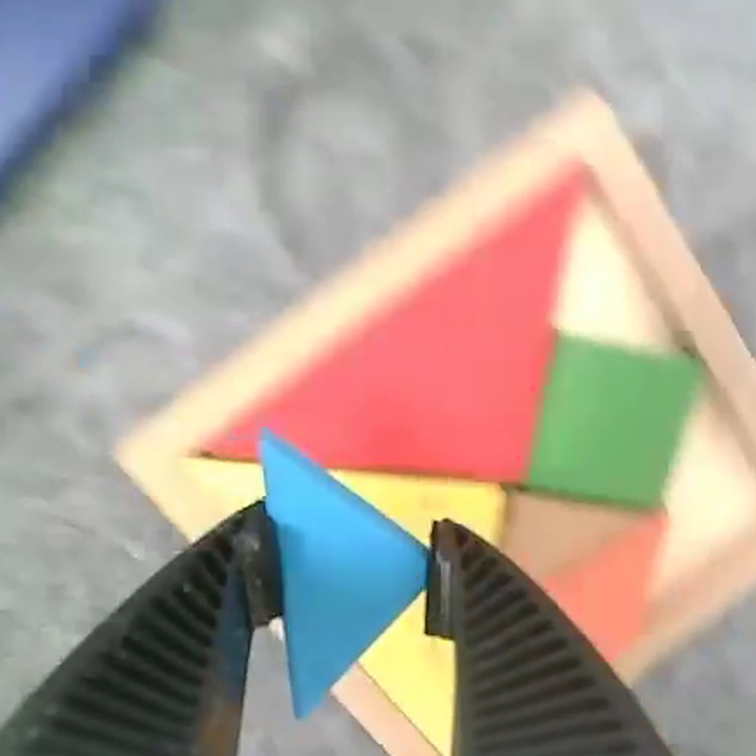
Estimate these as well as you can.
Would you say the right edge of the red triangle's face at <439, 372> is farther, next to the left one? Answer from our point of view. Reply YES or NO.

YES

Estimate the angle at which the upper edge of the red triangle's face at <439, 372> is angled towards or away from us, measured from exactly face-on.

towards by 9°

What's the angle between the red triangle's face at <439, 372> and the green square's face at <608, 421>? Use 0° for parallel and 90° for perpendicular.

2°

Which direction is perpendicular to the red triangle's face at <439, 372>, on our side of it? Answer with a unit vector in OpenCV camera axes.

[0.21, 0.16, -0.96]

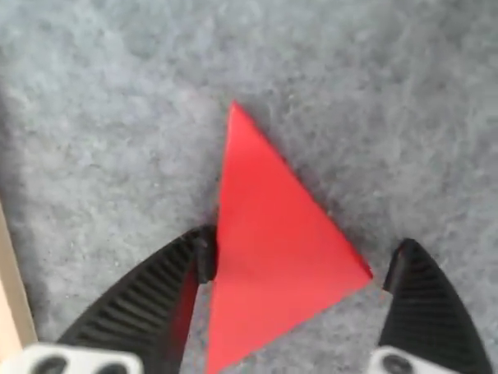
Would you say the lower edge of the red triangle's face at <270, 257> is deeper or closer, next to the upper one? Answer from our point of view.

deeper

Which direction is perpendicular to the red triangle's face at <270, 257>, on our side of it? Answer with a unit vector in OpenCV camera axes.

[-0.06, 0.42, -0.91]

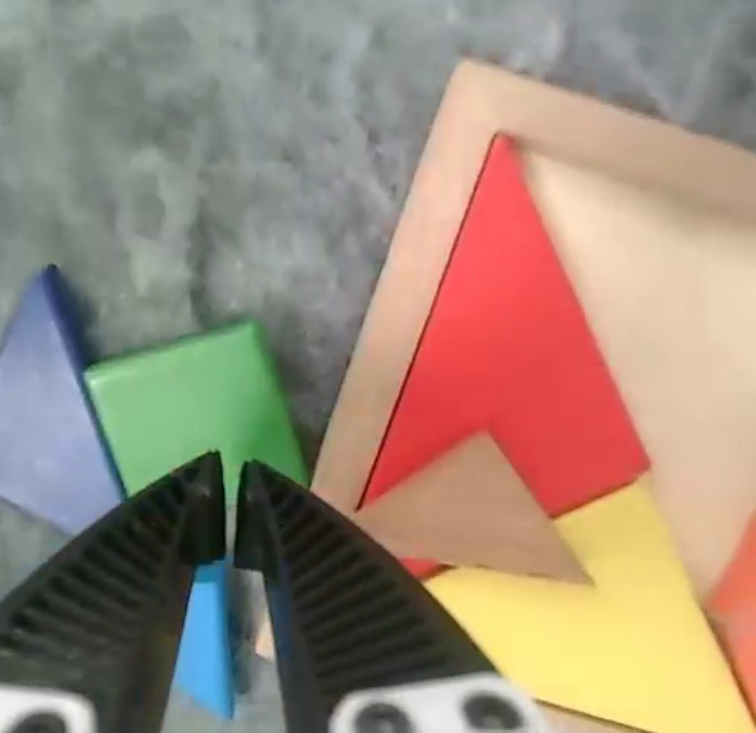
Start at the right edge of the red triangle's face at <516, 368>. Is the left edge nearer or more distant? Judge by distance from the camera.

nearer

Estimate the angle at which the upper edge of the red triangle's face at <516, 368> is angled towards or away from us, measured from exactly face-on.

towards by 12°

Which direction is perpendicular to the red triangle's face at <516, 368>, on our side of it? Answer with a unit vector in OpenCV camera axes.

[0.09, 0.20, -0.98]

